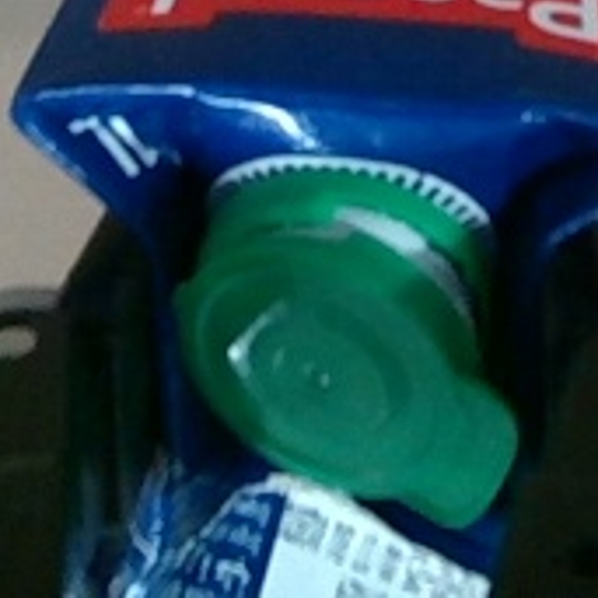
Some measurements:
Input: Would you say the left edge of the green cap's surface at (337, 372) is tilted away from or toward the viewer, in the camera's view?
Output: Away.
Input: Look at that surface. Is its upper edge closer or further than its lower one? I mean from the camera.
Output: Closer.
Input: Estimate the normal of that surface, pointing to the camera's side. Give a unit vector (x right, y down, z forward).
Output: x=-0.25, y=0.61, z=-0.75
